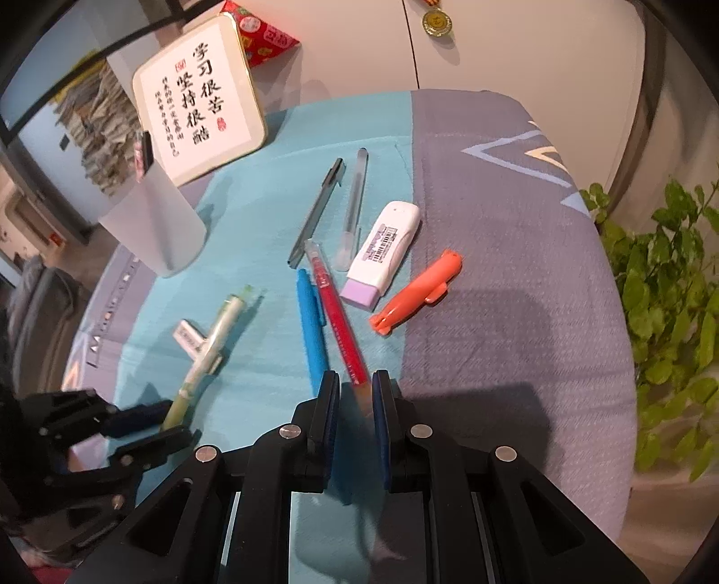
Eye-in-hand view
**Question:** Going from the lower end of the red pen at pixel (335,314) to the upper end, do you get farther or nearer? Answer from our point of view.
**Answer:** Farther.

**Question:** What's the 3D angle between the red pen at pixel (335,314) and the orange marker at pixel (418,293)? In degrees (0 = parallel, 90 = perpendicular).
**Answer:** 73°.

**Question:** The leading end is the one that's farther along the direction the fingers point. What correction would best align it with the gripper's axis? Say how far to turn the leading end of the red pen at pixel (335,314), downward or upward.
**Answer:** Turn it 43° down.

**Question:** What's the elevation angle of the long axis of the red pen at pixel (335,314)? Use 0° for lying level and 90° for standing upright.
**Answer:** 1°.

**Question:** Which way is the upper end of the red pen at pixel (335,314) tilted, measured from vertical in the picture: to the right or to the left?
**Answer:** Left.

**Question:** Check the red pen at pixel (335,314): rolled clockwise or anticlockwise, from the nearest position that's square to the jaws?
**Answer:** Anticlockwise.

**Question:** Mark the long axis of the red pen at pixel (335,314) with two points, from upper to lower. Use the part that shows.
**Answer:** (308,239) and (364,388)

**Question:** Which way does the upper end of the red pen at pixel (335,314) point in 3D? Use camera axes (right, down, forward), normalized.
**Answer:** [-0.35, -0.76, 0.54]

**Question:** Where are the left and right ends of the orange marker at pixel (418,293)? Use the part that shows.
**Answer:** (374,331) and (460,255)

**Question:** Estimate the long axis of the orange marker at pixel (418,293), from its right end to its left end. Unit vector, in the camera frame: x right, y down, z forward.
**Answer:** [-0.76, 0.63, -0.14]

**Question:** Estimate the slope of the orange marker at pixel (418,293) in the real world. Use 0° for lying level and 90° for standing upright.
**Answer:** 3°.

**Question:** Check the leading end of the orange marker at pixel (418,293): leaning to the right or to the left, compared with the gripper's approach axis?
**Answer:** Right.

